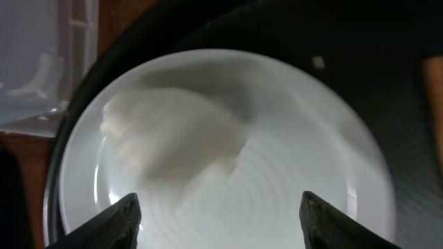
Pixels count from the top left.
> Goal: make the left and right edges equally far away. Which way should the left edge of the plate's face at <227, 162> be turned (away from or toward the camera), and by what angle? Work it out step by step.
Normal (right, down, forward): (-0.13, 0.24, -0.96)
Result: Turn it toward the camera by 7 degrees.
